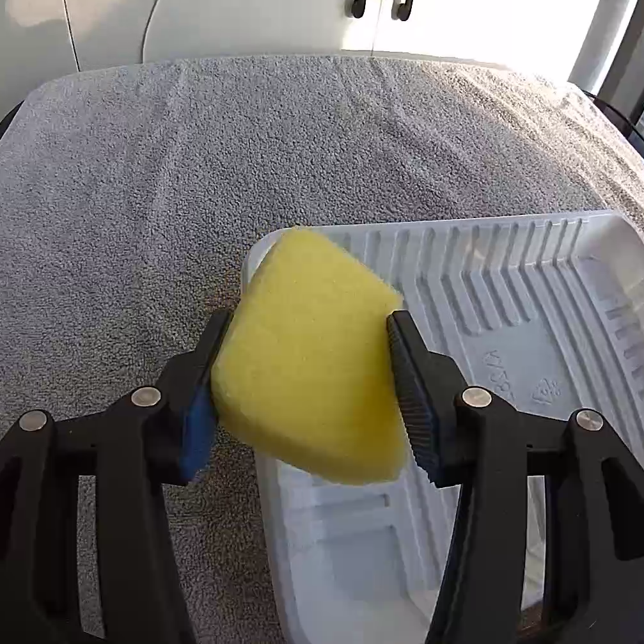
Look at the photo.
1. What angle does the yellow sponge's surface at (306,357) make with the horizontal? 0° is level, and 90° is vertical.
17 degrees.
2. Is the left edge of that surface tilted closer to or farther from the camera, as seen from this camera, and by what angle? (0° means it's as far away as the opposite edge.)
Closer by 23 degrees.
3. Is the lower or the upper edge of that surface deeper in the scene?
Upper.
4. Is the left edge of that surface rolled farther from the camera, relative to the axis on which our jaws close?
No.
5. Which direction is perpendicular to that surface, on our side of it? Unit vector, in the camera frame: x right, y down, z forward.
(0.40, -0.43, -0.81)
